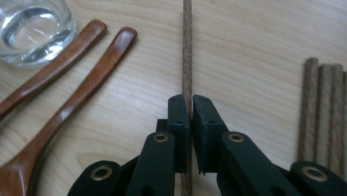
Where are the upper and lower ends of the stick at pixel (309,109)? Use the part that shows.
(312,58) and (305,161)

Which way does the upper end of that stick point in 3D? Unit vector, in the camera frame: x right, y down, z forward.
(0.32, -0.89, 0.34)

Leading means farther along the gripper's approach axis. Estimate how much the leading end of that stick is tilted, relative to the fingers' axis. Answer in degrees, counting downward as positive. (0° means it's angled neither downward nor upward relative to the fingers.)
-51

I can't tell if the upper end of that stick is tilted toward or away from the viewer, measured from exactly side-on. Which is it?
Away from the viewer.

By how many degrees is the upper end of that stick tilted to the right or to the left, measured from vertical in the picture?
4° to the right.

